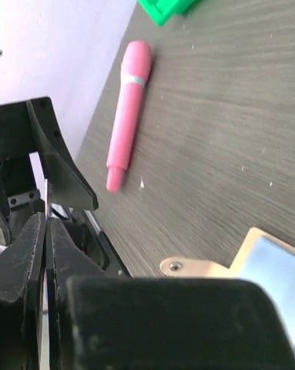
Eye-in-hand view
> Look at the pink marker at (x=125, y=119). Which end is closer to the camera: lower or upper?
lower
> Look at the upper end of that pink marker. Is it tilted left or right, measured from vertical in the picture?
right
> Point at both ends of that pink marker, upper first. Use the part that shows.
(x=141, y=41) and (x=111, y=191)
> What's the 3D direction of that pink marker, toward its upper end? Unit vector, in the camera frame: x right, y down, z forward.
x=0.18, y=-0.98, z=0.13
